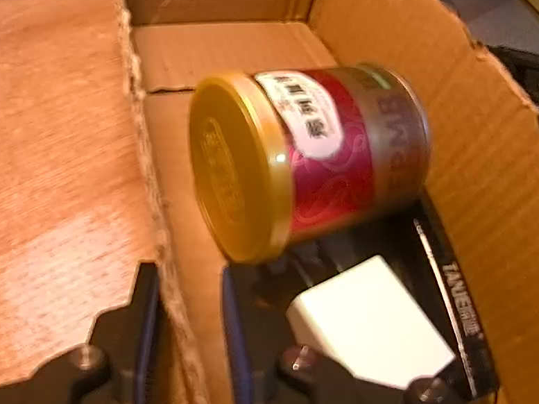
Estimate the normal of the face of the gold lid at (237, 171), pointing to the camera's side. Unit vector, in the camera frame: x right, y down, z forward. x=-0.84, y=0.24, z=-0.49
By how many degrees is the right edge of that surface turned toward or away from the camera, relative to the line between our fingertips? Toward by 67°.
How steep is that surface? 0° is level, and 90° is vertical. 89°.
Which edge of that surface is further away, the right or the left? Left.
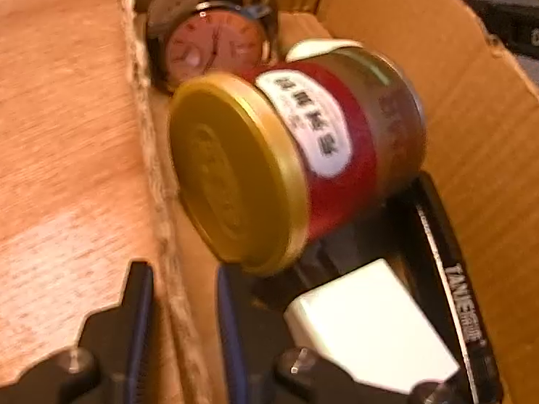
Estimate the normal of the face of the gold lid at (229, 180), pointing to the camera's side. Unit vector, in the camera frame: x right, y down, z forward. x=-0.74, y=0.37, z=-0.56
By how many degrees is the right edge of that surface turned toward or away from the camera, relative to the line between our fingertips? Toward by 58°.
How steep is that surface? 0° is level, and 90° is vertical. 90°.
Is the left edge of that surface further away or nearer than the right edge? Further away.
